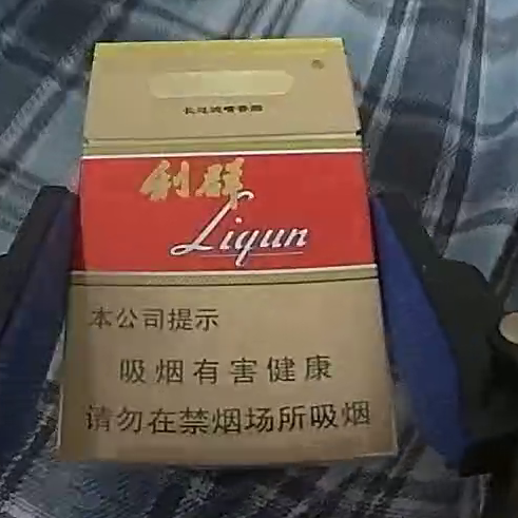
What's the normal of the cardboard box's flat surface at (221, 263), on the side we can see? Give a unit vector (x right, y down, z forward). (0.01, -0.36, -0.93)
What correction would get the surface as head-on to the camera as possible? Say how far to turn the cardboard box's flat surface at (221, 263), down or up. turn it down by 21°
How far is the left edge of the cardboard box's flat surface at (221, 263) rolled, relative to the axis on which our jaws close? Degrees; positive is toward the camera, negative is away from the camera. -3
